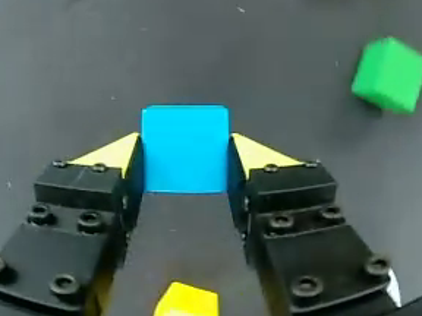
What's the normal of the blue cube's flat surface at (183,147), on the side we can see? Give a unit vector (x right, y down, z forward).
x=0.07, y=-0.04, z=-1.00

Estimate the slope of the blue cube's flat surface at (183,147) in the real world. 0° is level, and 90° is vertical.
16 degrees

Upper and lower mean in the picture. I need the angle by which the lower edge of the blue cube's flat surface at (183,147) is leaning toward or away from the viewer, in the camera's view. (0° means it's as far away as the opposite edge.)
toward the viewer by 4 degrees

